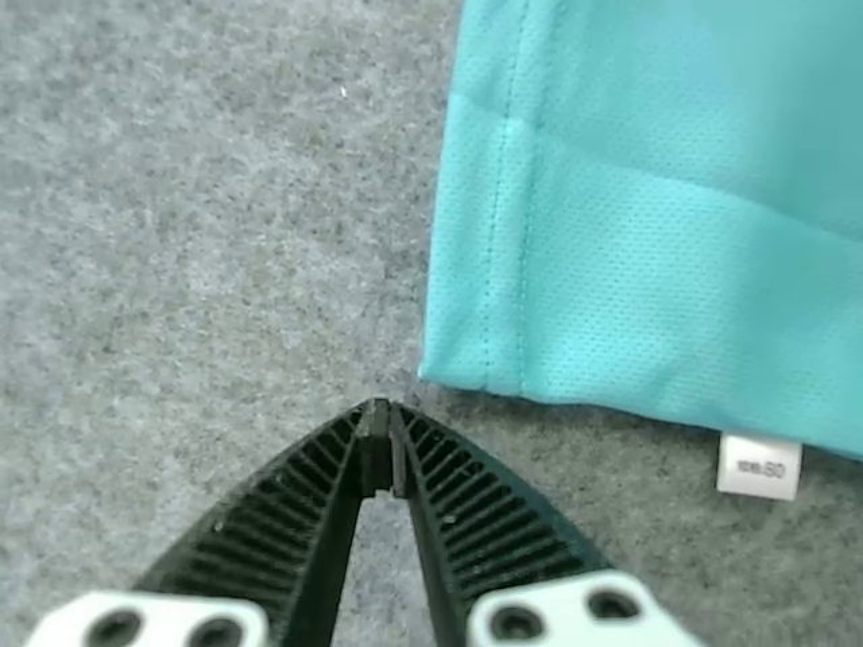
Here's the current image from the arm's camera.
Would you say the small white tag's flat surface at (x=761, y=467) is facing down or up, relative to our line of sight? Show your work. Normal (right, down, forward): (-0.15, 0.26, -0.95)
Result: Down
